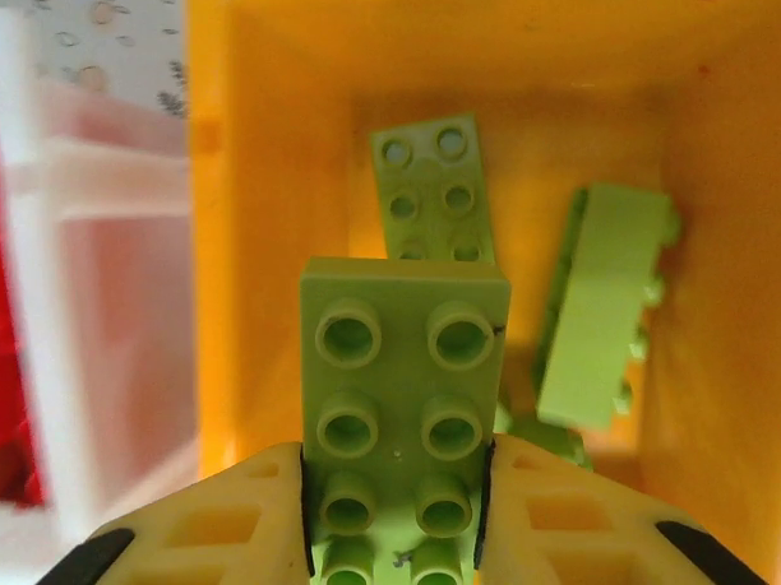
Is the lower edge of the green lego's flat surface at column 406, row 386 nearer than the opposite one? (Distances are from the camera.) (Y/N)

N

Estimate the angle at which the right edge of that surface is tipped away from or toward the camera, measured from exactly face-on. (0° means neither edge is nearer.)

2 degrees away

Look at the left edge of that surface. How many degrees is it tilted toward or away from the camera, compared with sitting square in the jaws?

0 degrees

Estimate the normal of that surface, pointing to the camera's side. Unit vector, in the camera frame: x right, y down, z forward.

(0.01, 0.28, -0.96)

